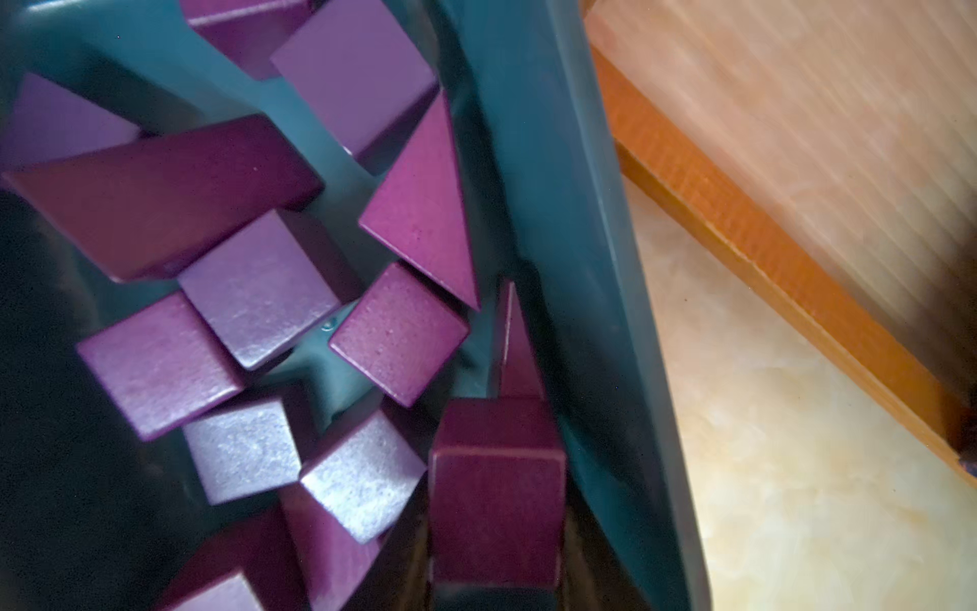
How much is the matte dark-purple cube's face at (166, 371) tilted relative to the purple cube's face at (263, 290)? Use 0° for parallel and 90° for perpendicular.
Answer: 1 deg
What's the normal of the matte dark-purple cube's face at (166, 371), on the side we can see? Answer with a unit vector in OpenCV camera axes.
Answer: (0.13, 0.15, -0.98)
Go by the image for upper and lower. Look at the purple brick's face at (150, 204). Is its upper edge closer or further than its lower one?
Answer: further
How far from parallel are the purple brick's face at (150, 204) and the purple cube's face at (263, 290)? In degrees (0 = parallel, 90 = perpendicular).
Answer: 40 deg
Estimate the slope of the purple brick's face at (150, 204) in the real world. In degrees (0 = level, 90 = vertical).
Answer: 39 deg
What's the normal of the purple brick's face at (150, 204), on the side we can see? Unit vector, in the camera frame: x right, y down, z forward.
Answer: (0.58, -0.30, -0.76)
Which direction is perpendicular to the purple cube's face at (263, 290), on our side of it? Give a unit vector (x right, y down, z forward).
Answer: (0.13, 0.17, -0.98)
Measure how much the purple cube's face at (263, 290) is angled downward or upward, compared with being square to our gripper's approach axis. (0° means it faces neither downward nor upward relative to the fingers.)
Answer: up by 18 deg
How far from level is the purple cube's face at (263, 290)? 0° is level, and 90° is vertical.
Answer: 0 deg
